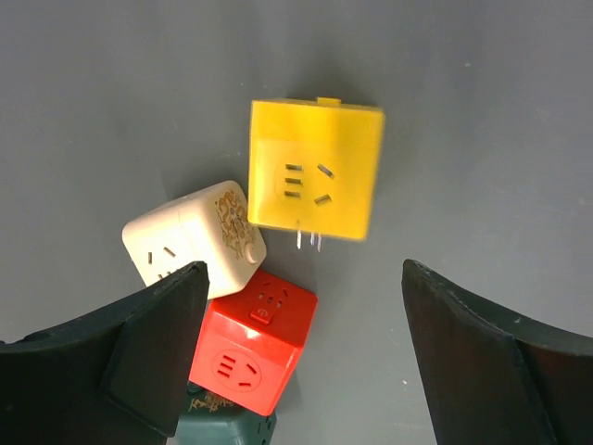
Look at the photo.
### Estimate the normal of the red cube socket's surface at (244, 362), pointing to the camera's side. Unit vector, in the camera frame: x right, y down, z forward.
(-0.21, 0.32, -0.92)

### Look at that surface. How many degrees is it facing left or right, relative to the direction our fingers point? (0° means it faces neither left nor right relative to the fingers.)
12 deg left

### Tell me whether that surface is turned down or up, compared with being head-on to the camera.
down

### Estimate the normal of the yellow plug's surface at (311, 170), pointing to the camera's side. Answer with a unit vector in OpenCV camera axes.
(-0.22, 0.30, -0.93)

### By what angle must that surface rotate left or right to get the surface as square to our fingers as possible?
turn it 13 deg right

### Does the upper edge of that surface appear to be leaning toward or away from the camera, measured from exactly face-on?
toward the camera

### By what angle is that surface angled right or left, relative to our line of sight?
11 deg left

